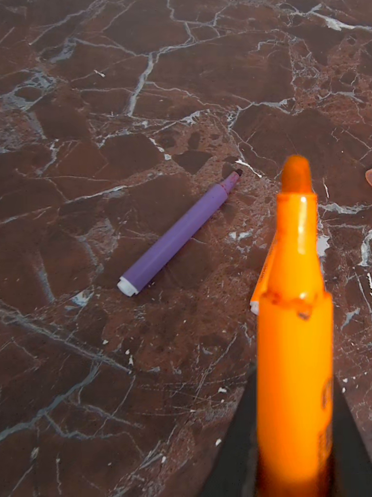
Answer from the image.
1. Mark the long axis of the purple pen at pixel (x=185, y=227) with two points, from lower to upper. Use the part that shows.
(x=122, y=292) and (x=241, y=170)
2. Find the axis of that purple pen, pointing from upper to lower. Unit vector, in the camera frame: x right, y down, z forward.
(-0.67, 0.70, -0.23)
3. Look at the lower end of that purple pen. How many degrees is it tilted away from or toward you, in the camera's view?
Toward me by 16 degrees.
